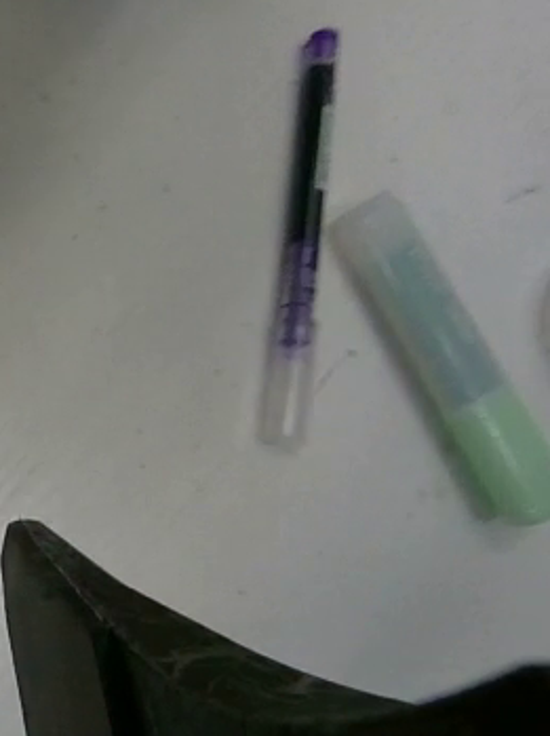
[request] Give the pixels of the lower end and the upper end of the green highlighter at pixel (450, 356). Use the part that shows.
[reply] (547, 520) and (361, 205)
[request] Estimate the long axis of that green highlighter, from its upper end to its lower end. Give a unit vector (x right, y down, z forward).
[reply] (0.47, 0.87, 0.12)
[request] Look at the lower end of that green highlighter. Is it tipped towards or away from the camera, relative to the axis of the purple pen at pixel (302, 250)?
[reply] Away from the camera.
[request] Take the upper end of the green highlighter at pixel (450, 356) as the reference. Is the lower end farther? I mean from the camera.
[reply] Yes.
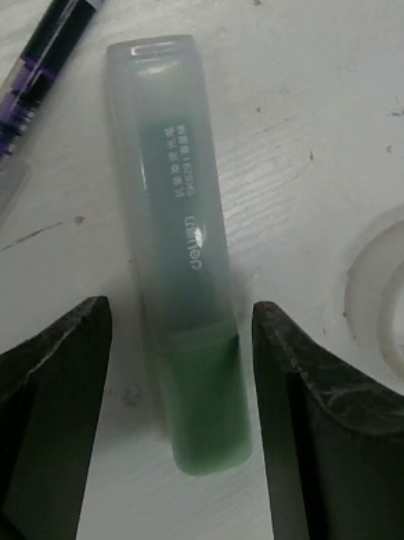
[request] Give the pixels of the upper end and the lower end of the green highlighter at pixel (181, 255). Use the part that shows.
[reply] (149, 39) and (214, 472)
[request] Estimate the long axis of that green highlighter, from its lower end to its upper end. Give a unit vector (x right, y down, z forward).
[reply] (-0.14, -0.96, -0.23)
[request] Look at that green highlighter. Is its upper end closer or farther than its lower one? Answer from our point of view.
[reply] Closer.
